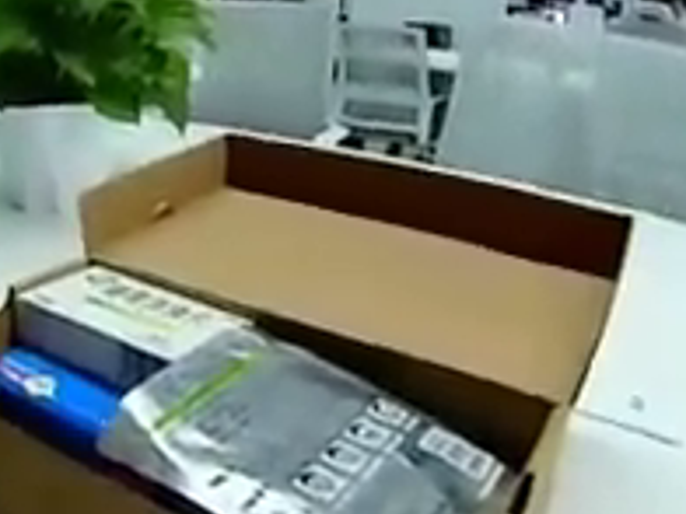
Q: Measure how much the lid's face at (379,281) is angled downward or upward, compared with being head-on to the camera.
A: 63 degrees upward
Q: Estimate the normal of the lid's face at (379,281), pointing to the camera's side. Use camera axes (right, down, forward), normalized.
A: x=0.04, y=-0.91, z=-0.42
